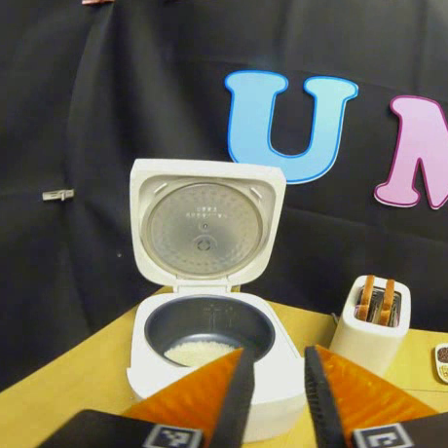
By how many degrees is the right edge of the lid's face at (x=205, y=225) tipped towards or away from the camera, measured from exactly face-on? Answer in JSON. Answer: {"direction": "away", "degrees": 4}
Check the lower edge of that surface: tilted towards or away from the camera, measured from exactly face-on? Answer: Away
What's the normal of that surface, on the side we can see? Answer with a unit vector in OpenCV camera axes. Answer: (0.12, 0.42, -0.90)
